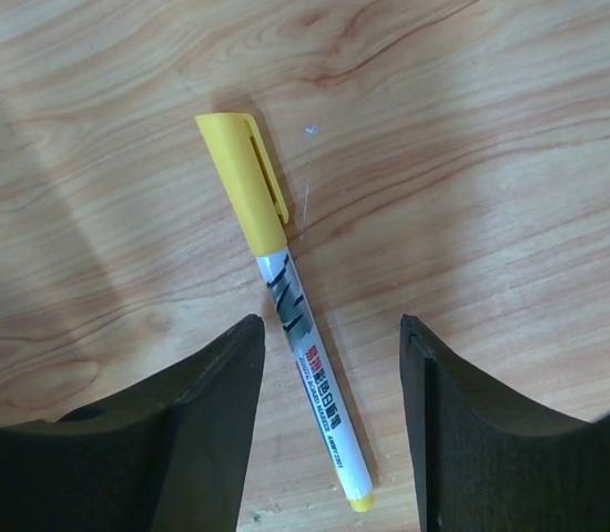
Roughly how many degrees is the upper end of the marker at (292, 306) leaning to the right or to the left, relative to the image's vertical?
20 degrees left.

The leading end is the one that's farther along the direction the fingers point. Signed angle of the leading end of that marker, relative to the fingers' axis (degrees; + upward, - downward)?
59

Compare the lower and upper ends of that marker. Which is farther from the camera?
Lower.

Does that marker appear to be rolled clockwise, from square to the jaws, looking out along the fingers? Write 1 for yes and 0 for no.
0

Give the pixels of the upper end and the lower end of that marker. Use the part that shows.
(220, 109) and (367, 510)

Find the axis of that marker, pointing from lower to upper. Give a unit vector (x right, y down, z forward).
(-0.31, -0.91, -0.28)

